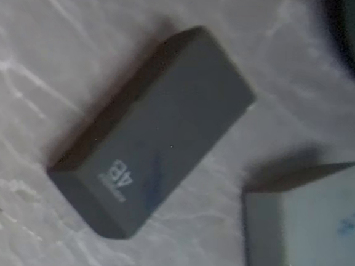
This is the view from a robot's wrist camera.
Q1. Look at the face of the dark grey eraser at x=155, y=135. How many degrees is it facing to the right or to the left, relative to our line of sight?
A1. 49° right

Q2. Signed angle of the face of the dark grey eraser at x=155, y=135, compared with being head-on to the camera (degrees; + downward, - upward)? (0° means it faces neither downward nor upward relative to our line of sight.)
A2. -6

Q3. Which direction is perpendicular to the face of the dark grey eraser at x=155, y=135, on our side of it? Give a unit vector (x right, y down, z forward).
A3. (0.77, -0.06, -0.64)

